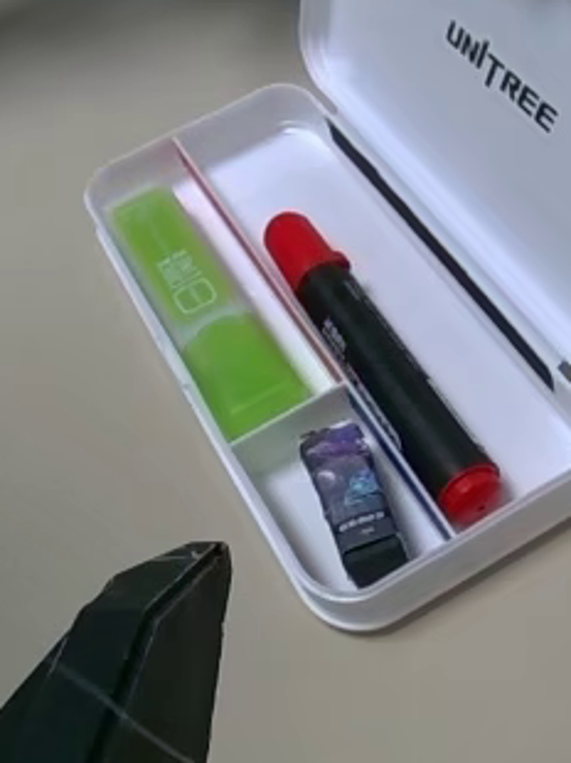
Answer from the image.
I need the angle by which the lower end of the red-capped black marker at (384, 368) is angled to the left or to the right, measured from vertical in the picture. right by 34 deg
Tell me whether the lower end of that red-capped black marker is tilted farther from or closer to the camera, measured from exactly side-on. closer
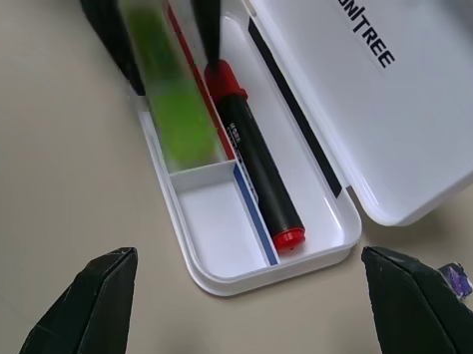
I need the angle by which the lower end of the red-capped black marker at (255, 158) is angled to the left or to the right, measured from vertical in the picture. right by 24 deg
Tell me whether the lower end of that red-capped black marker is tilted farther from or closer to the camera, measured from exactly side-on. closer
